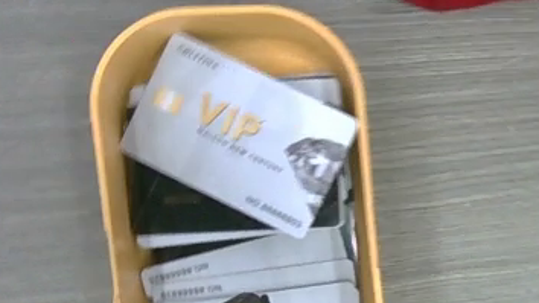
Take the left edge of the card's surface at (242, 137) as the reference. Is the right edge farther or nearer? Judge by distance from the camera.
nearer

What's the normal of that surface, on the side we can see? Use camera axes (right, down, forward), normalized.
x=-0.28, y=-0.09, z=-0.95

